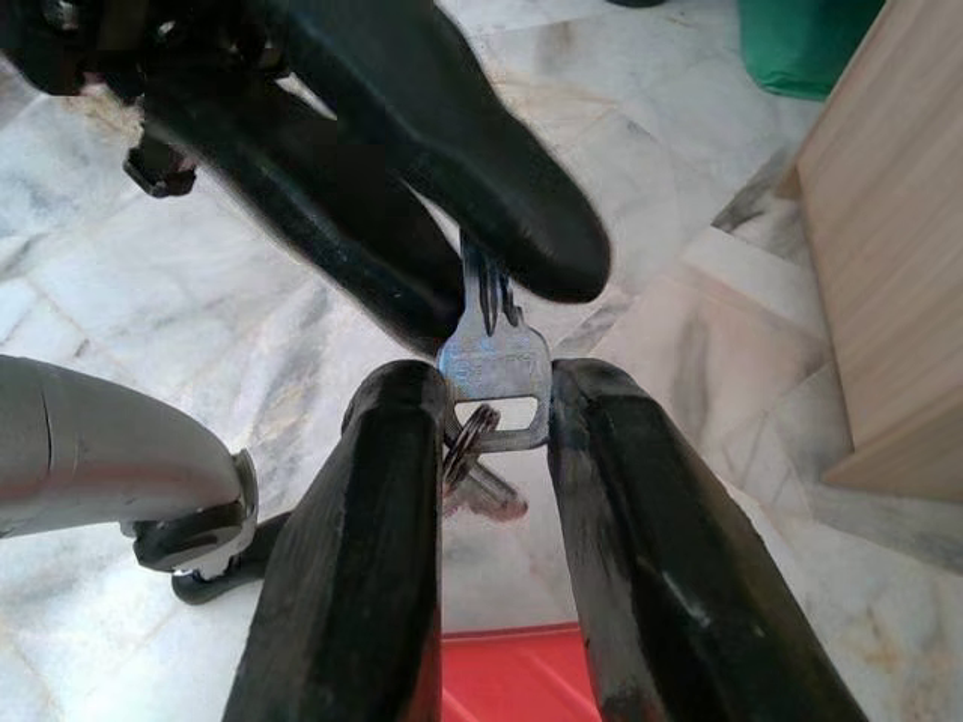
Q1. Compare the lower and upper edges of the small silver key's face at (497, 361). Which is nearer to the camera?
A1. Lower

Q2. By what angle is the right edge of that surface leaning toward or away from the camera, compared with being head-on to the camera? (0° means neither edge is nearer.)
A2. Away by 8 degrees

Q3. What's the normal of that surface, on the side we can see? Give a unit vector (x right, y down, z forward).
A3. [0.11, -0.26, -0.96]

